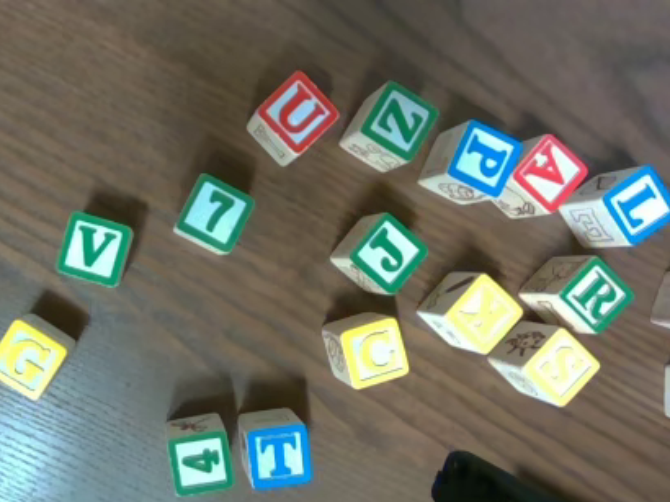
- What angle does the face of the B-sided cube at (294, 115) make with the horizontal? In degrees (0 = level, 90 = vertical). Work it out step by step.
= Normal (right, down, forward): (0.32, -0.02, -0.95)
Up: (0.32, -0.02, -0.95)
Result: 0 degrees
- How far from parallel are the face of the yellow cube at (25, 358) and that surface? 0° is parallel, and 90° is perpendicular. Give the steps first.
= Normal (right, down, forward): (0.33, -0.02, -0.94)
Other normal: (0.32, -0.02, -0.95)
Result: 1 degree
